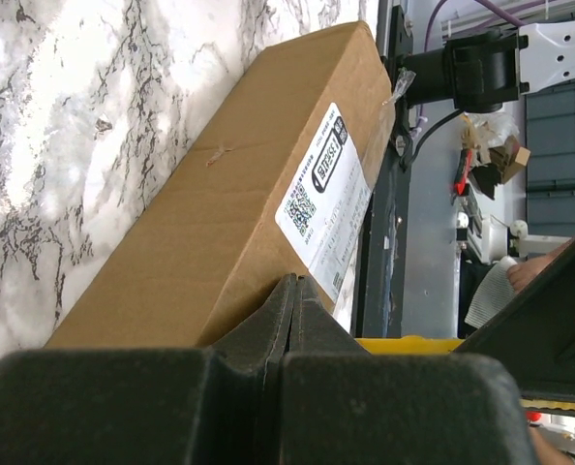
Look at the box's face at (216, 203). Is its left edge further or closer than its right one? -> further
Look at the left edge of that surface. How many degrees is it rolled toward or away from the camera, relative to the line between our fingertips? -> 24 deg away from the camera
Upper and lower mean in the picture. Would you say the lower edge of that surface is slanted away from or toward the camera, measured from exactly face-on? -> toward the camera
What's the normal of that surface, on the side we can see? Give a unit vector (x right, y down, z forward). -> [-0.46, -0.59, -0.66]
